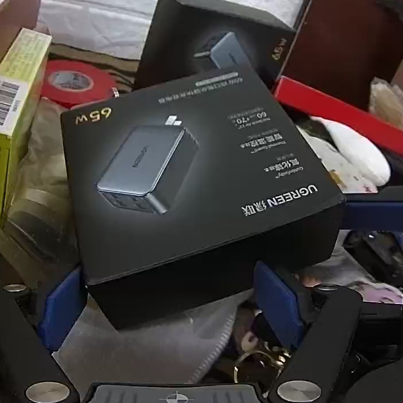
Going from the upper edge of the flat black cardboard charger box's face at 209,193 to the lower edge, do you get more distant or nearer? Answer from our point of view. nearer
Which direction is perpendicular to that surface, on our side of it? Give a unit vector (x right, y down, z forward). [-0.02, -0.58, -0.81]
